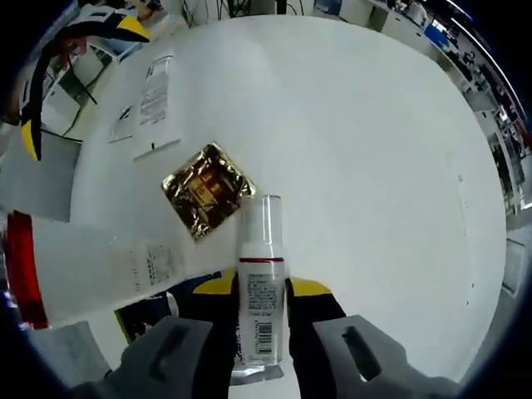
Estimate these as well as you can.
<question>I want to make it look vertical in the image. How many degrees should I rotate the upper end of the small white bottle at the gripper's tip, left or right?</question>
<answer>0 degrees</answer>
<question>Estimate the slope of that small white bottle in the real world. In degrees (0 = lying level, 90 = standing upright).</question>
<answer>7 degrees</answer>
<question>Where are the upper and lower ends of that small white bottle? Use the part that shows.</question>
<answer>[261, 195] and [260, 364]</answer>
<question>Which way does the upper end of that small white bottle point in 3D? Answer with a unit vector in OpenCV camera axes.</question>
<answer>x=0.00, y=-0.93, z=0.36</answer>
